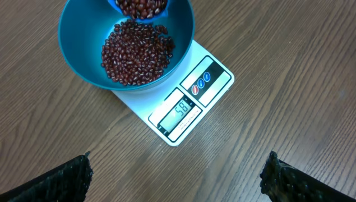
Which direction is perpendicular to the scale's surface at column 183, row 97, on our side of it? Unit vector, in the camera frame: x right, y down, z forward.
(0.04, -0.13, -0.99)
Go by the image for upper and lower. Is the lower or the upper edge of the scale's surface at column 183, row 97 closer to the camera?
Lower
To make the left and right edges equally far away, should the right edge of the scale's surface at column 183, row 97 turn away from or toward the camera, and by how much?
Turn it 4 degrees toward the camera
